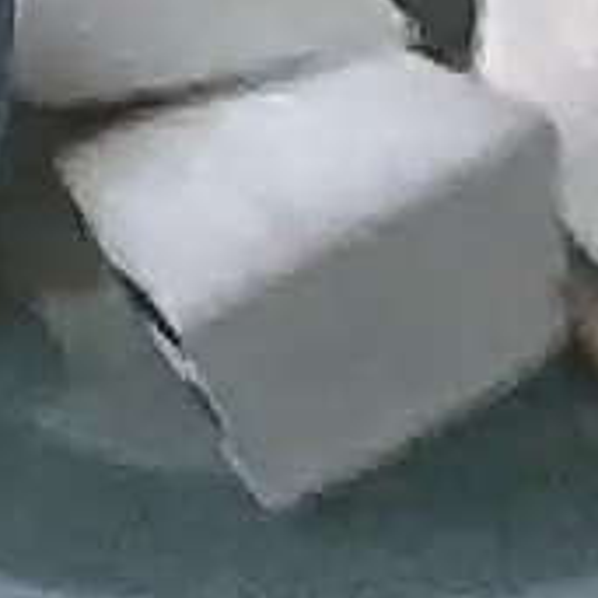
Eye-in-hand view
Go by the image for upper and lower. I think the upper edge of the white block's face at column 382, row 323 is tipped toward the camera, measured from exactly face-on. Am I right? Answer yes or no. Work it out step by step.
Normal (right, down, forward): (0.42, 0.69, -0.59)
Result: yes
